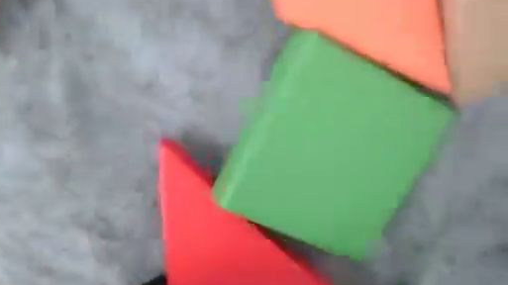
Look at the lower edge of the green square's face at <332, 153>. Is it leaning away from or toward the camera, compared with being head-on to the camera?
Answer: Away.
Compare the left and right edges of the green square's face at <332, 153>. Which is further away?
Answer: Right.
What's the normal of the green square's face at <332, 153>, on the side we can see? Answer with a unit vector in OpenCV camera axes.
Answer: (0.22, 0.30, -0.93)
